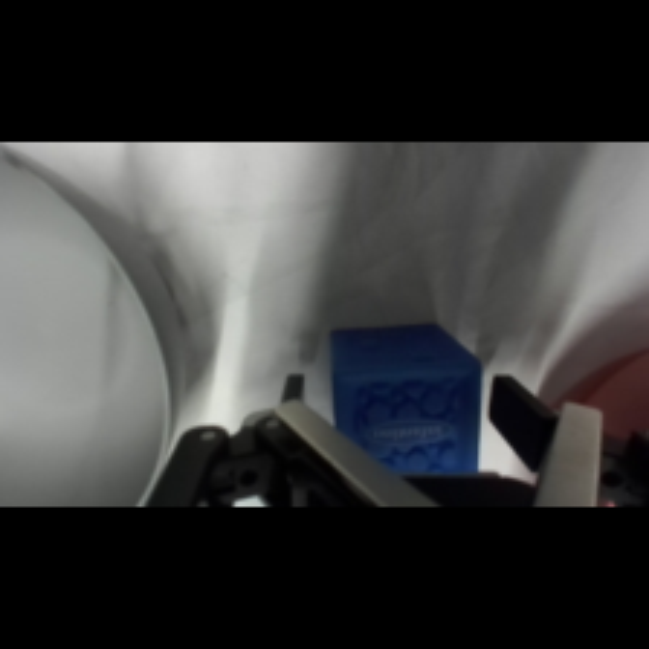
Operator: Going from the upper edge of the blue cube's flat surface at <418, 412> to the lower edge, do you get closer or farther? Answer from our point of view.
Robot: Farther.
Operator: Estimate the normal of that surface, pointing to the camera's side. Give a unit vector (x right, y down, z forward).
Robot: x=-0.01, y=0.27, z=-0.96
